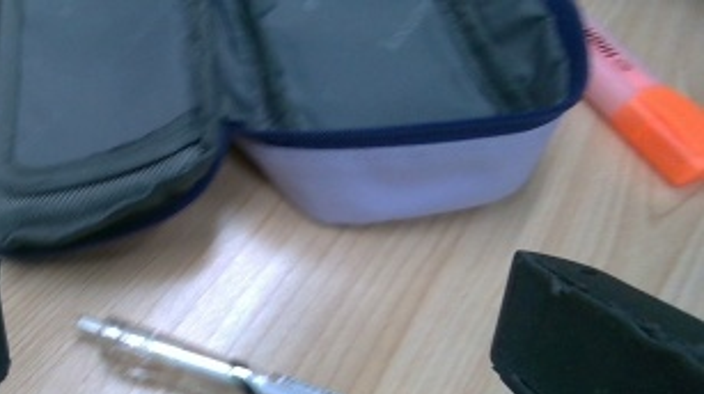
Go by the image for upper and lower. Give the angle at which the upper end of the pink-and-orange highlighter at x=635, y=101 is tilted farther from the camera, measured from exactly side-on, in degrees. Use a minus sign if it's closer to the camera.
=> 25
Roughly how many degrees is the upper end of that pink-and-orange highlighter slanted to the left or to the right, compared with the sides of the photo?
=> to the left by 35 degrees
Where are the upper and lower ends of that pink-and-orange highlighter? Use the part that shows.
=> x=580, y=23 and x=693, y=183
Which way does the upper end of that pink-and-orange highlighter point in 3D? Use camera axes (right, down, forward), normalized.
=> (-0.30, -0.83, 0.46)
